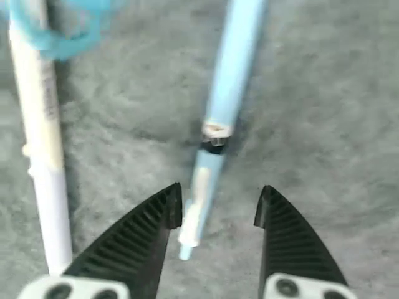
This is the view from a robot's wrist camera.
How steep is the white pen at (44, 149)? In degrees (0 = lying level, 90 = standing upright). 1 degree.
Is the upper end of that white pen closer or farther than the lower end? Closer.
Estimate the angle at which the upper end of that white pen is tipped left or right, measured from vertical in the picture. 8 degrees left.
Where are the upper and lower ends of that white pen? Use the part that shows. (27, 19) and (62, 273)
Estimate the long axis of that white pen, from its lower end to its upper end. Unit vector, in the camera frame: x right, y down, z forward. (0.10, -0.90, -0.42)
